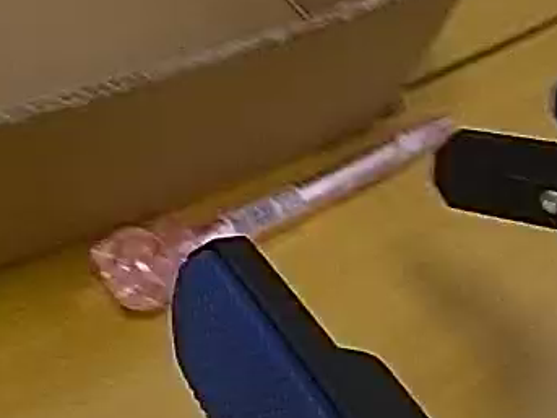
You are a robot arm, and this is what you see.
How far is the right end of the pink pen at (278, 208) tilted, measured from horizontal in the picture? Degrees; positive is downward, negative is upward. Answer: -23
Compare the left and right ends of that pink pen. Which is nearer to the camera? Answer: left
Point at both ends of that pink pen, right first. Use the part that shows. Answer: (454, 128) and (96, 278)
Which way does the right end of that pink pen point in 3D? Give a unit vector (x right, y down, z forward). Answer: x=0.69, y=-0.26, z=0.68
